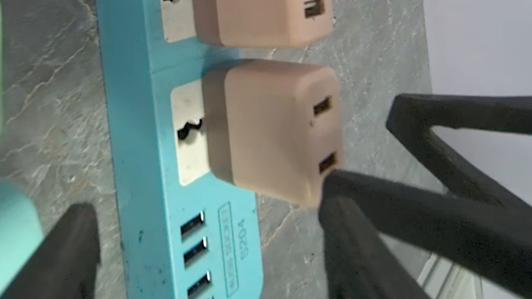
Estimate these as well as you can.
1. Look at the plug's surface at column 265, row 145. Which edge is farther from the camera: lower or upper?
lower
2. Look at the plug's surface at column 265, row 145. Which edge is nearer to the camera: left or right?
right
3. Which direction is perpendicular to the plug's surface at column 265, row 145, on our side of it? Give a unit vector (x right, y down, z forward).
x=-0.55, y=0.36, z=-0.75
